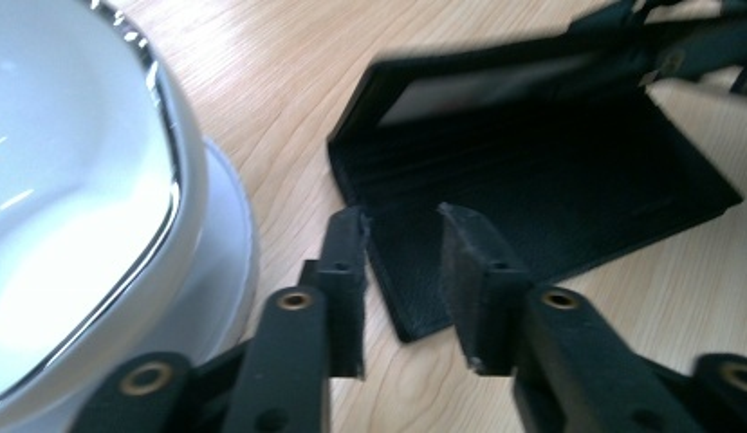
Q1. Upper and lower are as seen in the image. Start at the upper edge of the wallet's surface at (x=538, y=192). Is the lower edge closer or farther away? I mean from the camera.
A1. closer

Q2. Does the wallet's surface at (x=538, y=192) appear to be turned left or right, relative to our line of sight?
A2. right

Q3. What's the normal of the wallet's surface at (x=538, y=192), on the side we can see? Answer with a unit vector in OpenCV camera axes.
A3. x=0.14, y=-0.37, z=-0.92

